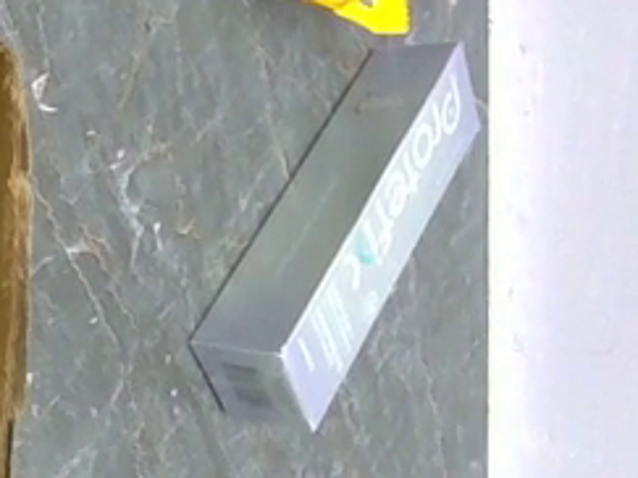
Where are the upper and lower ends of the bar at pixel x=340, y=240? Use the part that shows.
x=455, y=43 and x=236, y=417
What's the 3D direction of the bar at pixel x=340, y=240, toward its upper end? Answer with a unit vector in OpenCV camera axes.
(0.39, -0.69, 0.61)
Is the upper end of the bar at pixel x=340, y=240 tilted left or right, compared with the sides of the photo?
right
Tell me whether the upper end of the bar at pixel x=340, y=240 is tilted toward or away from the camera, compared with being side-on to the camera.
away from the camera
